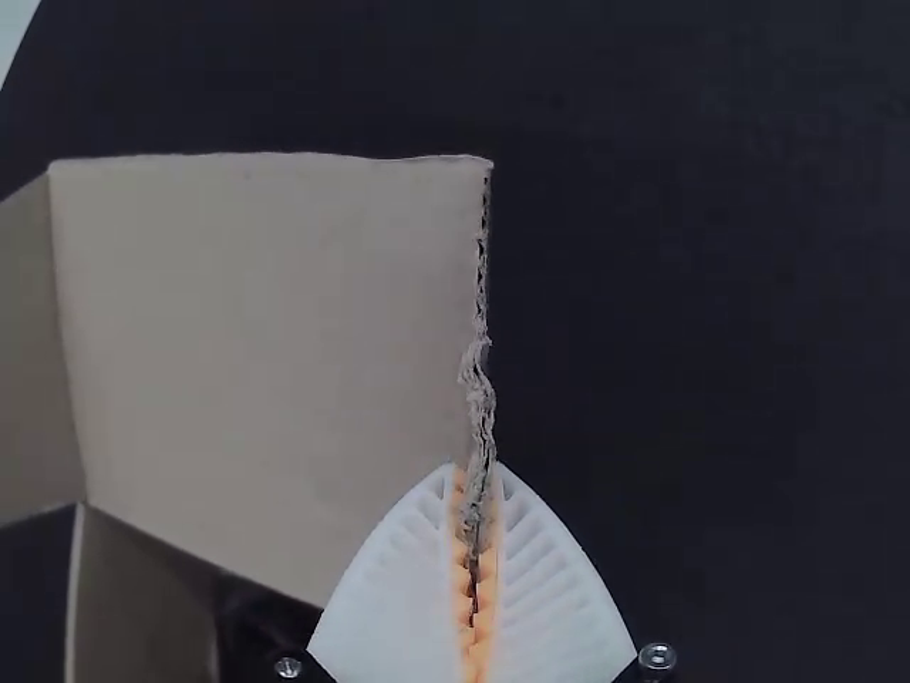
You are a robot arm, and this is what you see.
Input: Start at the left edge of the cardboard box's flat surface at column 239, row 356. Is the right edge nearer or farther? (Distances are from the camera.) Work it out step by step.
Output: Normal (right, down, forward): [-0.43, 0.23, -0.87]
Result: Nearer.
